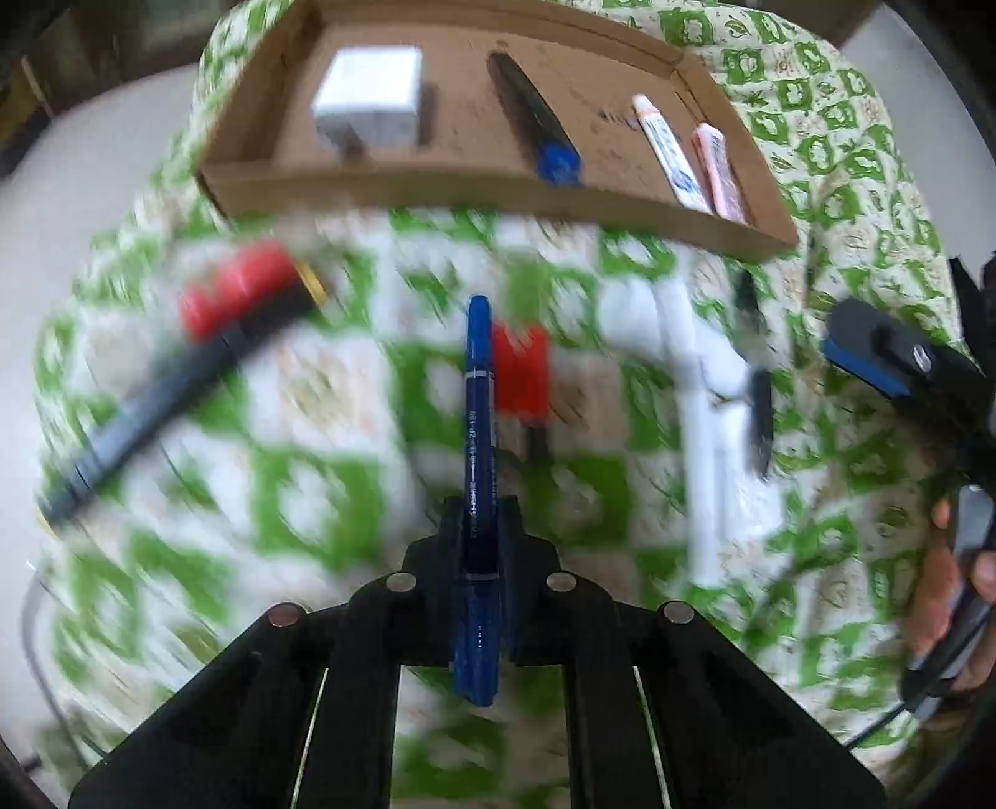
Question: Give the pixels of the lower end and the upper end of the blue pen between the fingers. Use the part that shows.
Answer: <482, 706> and <478, 295>

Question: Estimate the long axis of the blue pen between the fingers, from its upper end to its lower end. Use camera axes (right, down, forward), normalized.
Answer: [0.02, 0.96, -0.28]

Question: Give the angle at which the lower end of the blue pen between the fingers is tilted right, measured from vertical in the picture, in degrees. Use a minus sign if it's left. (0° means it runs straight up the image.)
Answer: 1

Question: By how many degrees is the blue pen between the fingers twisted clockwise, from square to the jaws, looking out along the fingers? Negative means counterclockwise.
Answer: -1

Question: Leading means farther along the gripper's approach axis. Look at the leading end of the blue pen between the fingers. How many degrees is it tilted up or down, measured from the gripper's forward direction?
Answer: 59 degrees up

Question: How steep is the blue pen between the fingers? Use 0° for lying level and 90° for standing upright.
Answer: 5 degrees

